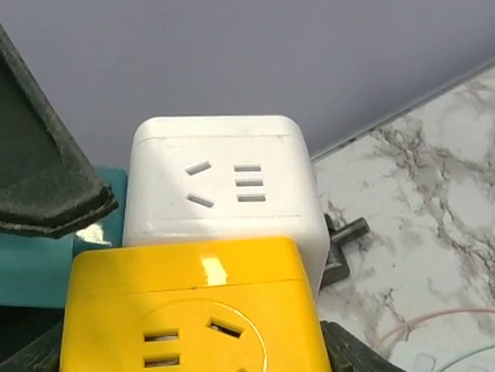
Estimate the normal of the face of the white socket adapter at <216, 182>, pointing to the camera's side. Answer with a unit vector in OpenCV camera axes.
[0.06, -0.74, -0.67]
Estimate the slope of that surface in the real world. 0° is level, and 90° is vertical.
24 degrees
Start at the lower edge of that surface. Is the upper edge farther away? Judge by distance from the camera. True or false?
True
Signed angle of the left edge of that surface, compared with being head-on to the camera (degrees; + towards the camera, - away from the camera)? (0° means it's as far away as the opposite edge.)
2
